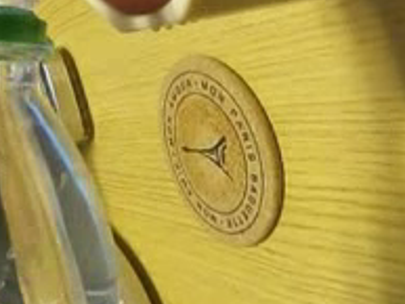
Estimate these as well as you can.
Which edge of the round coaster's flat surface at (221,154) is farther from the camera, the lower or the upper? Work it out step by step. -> Normal (right, down, forward): (-0.85, 0.26, -0.45)
Result: lower
